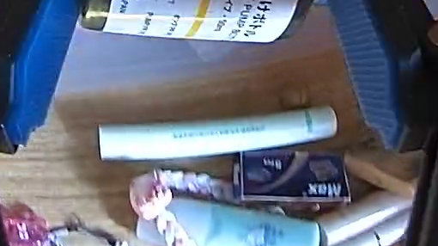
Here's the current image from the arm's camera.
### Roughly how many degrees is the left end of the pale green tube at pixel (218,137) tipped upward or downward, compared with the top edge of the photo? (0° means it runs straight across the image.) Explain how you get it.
Ends: left (99,144); right (336,119)
Result: 6° down

